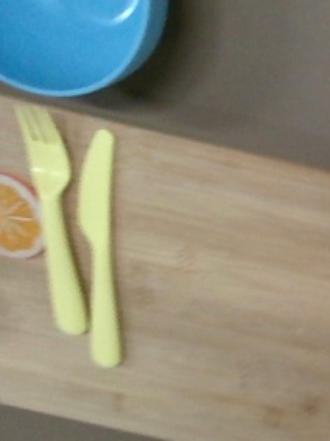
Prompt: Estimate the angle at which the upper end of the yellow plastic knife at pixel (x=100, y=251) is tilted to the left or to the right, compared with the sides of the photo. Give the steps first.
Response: Ends: upper (x=92, y=129); lower (x=107, y=367)
Result: To the left by 4°.

